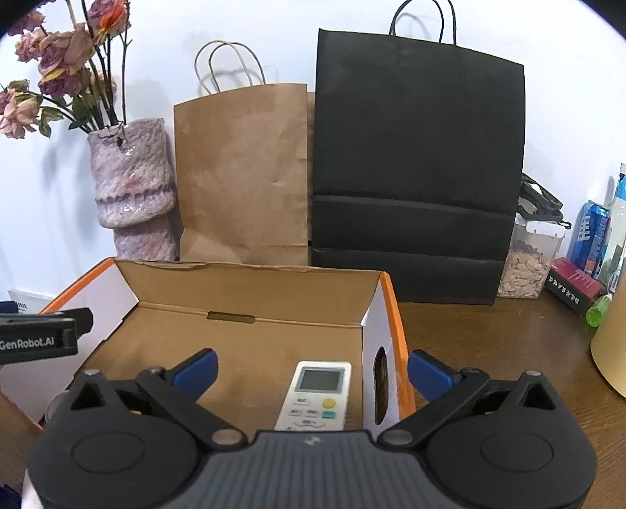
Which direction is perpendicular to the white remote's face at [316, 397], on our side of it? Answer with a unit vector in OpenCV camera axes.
x=0.02, y=-0.95, z=-0.31

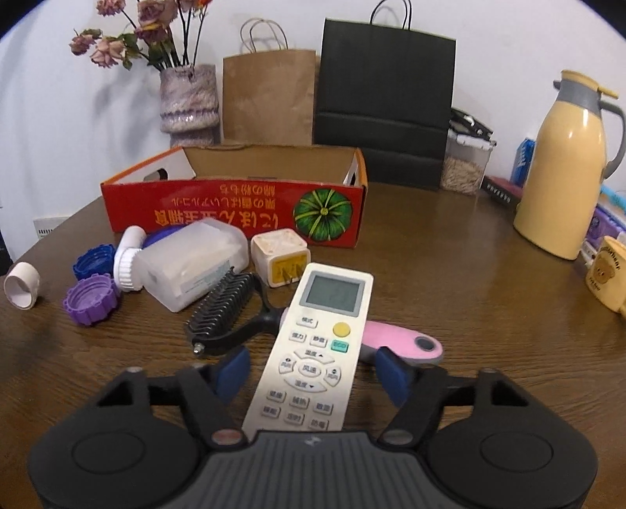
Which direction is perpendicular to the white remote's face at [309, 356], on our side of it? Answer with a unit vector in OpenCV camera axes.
x=0.00, y=-0.75, z=-0.66

